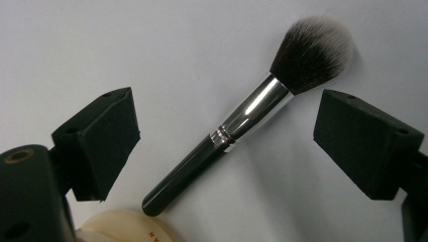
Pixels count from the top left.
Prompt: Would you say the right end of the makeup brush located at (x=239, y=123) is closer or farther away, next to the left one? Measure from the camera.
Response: closer

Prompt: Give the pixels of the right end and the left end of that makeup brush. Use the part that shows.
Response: (x=342, y=26) and (x=144, y=211)

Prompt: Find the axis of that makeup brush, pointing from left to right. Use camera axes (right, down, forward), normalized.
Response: (0.66, -0.66, -0.36)

